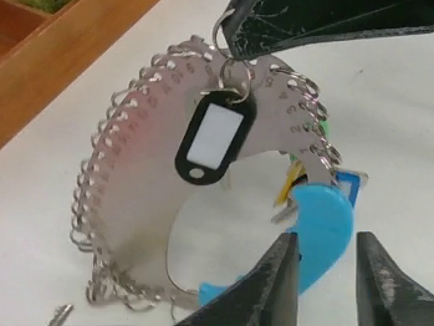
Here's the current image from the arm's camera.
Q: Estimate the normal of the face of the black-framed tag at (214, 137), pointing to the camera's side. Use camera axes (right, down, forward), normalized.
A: x=-0.27, y=0.39, z=-0.88
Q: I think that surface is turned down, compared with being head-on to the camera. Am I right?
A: yes
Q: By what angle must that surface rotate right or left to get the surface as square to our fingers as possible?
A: turn it 4 degrees right
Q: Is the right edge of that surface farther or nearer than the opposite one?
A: nearer
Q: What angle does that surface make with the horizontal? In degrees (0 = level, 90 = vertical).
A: 58 degrees
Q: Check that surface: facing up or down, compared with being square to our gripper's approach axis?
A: up
